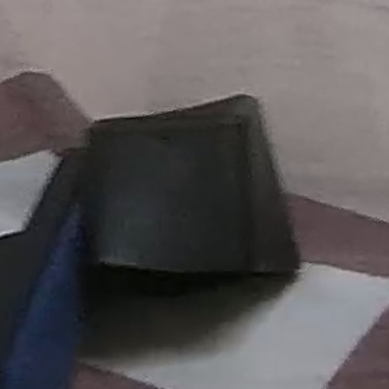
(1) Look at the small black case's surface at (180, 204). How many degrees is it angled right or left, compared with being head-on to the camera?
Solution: Right by 4°
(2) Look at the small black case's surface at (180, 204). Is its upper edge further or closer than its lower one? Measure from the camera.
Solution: Further
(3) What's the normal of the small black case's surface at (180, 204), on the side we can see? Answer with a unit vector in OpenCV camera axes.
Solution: [0.09, -0.36, -0.93]
